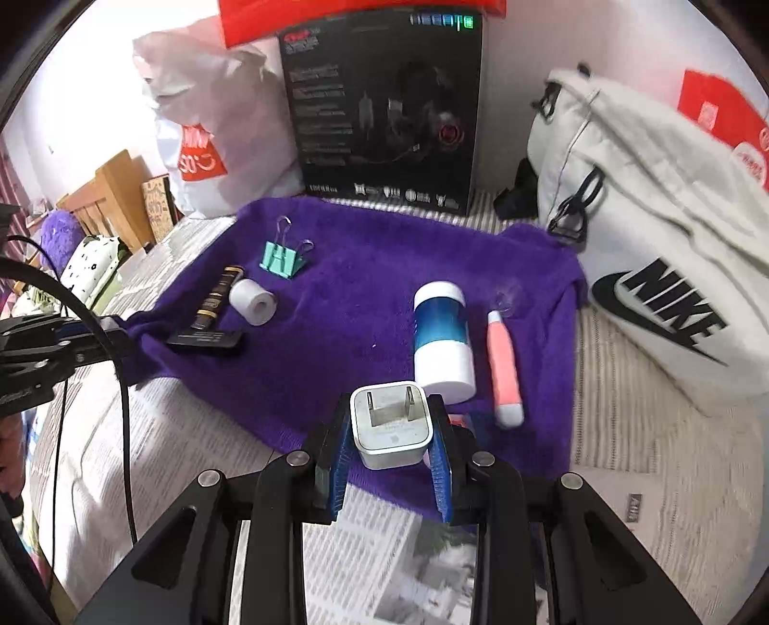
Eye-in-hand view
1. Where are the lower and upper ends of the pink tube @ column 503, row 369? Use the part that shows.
column 510, row 428 and column 493, row 311
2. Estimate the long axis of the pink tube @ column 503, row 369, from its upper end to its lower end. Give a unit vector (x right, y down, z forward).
(-0.07, 0.77, -0.63)
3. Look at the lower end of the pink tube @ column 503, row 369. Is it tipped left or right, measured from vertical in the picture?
Right.
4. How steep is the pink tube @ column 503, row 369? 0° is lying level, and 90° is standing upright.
1 degree.
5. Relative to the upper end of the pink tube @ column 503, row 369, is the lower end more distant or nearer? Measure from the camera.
Nearer.
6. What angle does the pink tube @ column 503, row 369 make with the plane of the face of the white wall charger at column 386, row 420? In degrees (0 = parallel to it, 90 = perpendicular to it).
4 degrees.
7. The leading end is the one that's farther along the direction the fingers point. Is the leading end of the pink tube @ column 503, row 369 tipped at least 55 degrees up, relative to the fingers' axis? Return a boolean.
False
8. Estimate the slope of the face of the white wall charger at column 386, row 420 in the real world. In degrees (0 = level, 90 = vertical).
5 degrees.
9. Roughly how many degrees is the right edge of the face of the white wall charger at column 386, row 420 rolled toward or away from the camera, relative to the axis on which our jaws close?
2 degrees toward.
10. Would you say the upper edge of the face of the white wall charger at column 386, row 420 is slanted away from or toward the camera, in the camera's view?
Away.
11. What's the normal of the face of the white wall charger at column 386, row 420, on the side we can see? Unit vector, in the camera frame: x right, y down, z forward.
(-0.05, -0.69, -0.72)
